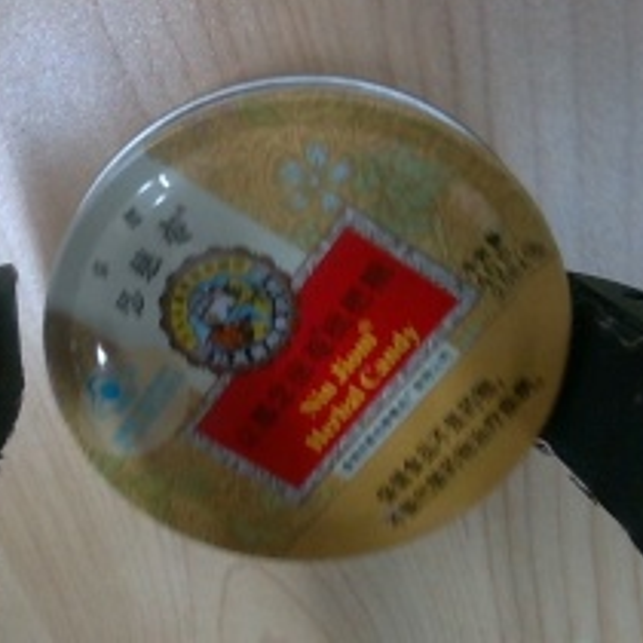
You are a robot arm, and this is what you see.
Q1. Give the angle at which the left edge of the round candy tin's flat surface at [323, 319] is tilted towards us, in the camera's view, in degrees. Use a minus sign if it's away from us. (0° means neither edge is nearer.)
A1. 7

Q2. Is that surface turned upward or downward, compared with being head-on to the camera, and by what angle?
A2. 20° down

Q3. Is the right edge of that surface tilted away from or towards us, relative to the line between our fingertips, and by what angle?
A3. 3° towards

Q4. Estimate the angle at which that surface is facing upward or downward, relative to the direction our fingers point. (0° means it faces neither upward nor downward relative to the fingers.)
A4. 2° up

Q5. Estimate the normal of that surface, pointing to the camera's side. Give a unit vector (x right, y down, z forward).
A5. x=0.11, y=0.34, z=-0.93

